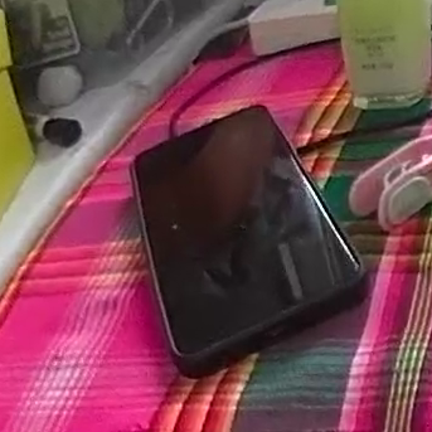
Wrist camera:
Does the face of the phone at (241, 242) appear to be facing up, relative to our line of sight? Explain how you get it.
Normal (right, down, forward): x=-0.31, y=-0.79, z=-0.53
Result: Yes.
